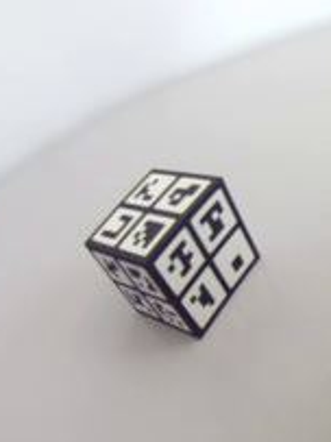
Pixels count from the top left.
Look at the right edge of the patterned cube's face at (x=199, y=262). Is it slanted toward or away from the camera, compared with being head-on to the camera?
Away.

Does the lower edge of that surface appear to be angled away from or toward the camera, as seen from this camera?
Away.

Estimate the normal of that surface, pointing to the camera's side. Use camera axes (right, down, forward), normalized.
x=0.61, y=0.14, z=-0.78

